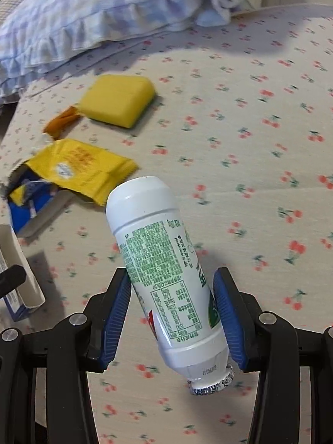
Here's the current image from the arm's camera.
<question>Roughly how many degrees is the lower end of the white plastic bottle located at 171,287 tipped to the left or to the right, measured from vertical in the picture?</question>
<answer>Right by 21°</answer>
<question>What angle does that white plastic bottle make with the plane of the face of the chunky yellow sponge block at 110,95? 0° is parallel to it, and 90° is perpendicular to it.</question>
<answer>9°</answer>
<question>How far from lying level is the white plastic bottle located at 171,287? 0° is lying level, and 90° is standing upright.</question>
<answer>12°</answer>
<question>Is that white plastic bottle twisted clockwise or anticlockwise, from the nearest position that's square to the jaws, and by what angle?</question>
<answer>Anticlockwise by 24°</answer>
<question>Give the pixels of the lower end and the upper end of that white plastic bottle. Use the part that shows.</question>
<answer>214,392 and 131,180</answer>
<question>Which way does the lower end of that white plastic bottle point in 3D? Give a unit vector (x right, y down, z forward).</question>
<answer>x=0.35, y=0.92, z=-0.19</answer>
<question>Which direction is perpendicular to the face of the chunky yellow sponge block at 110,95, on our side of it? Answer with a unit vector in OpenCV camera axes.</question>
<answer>x=-0.36, y=-0.23, z=-0.91</answer>
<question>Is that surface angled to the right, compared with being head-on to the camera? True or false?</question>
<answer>False</answer>
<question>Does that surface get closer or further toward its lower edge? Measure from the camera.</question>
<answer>Closer</answer>
